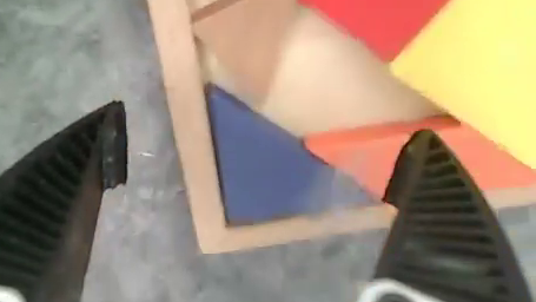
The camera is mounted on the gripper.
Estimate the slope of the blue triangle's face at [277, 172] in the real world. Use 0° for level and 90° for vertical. 2°
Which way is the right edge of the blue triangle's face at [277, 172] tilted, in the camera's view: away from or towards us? away
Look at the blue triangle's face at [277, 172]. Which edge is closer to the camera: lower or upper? upper
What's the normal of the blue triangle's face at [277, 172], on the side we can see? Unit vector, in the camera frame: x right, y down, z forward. (0.21, 0.55, -0.81)
